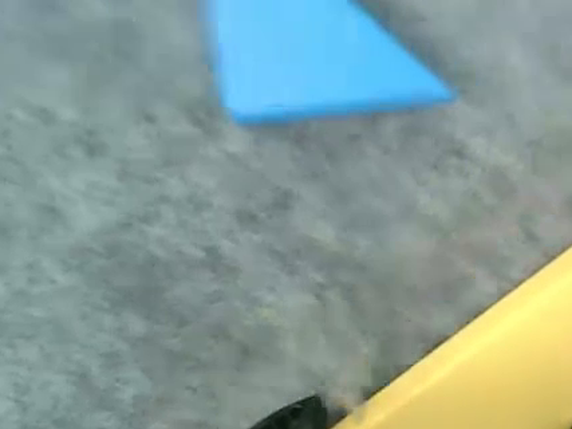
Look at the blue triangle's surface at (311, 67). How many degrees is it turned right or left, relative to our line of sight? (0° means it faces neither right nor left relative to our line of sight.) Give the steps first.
Normal (right, down, forward): [-0.10, 0.26, -0.96]
Result: left by 4°
